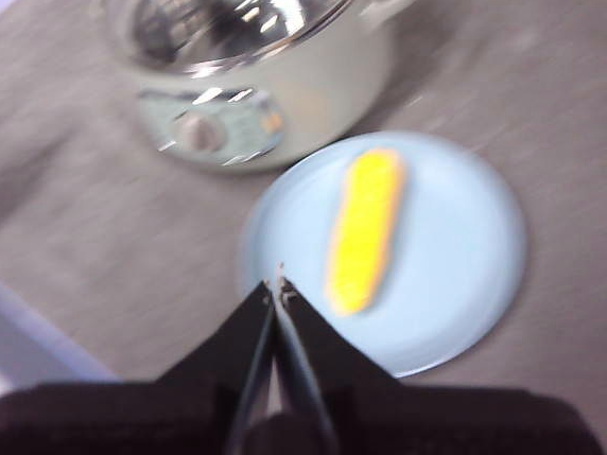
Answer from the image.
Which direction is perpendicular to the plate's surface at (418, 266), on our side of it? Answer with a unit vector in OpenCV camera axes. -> [-0.20, -0.49, -0.85]
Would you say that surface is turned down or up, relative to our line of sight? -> Up.
